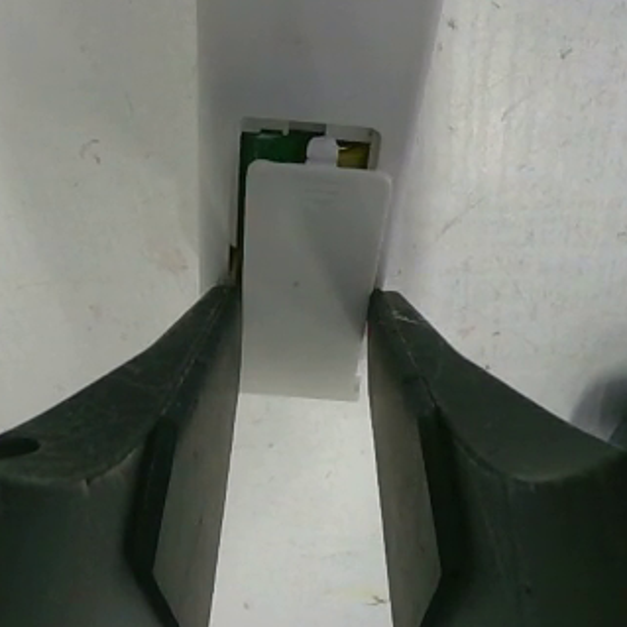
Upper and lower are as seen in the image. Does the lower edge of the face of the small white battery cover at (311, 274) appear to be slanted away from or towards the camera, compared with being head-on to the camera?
away

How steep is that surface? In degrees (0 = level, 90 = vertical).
4 deg

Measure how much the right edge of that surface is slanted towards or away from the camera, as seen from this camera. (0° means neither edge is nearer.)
0 deg

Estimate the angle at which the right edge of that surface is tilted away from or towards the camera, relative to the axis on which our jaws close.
0 deg

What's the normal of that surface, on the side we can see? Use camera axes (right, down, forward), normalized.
(0.01, 0.70, -0.71)

